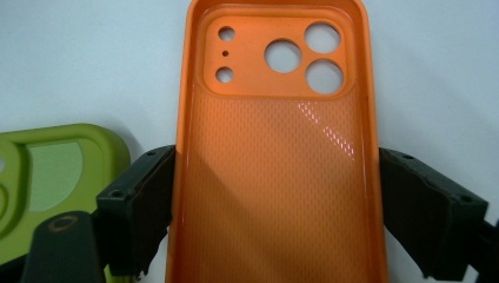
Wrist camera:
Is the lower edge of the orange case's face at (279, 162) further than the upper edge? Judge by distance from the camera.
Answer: no
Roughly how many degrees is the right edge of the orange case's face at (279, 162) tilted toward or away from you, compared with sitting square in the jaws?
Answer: 2 deg toward me
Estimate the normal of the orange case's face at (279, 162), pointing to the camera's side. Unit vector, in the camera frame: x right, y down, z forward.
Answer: x=-0.02, y=-0.22, z=-0.98
